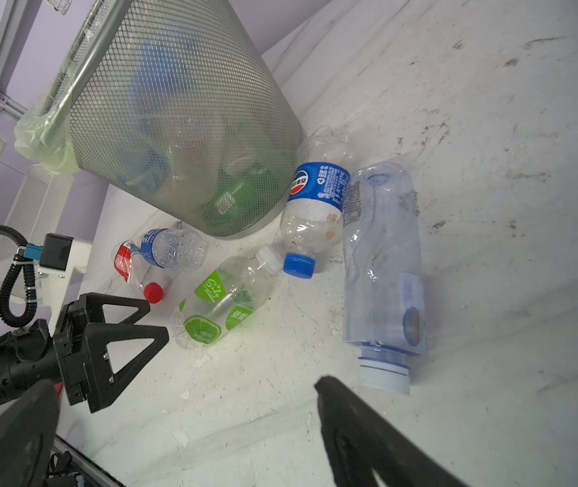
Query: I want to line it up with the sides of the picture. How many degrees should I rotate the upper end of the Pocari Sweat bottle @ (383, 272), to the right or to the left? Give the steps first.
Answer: Ends: upper (378, 163); lower (388, 391)
Result: turn it 2 degrees right
